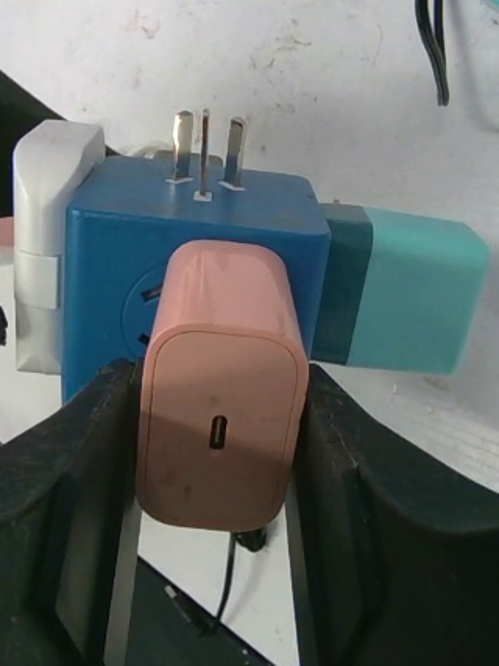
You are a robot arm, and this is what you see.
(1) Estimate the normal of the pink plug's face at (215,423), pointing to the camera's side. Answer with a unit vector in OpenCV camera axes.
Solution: (0.03, 0.36, -0.93)
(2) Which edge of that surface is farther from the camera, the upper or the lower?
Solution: The lower edge
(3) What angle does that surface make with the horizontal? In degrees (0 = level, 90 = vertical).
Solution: 51 degrees
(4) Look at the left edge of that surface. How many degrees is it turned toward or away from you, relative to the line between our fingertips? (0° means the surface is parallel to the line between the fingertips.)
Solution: 0 degrees
